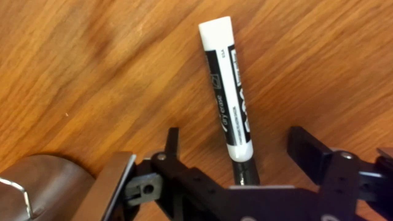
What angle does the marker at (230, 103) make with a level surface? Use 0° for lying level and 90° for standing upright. 1°
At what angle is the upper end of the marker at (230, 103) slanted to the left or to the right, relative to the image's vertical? 13° to the left
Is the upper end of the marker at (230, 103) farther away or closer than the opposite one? closer
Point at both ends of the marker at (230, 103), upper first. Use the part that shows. (212, 20) and (249, 185)
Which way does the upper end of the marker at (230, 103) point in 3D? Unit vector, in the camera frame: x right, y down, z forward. (-0.26, -0.92, -0.30)
